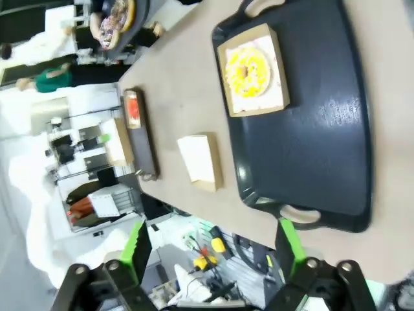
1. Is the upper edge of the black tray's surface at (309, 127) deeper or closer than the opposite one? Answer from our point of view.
Closer.
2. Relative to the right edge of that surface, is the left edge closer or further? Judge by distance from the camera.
Further.
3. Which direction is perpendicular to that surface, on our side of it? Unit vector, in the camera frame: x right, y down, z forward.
(-0.80, 0.23, -0.56)
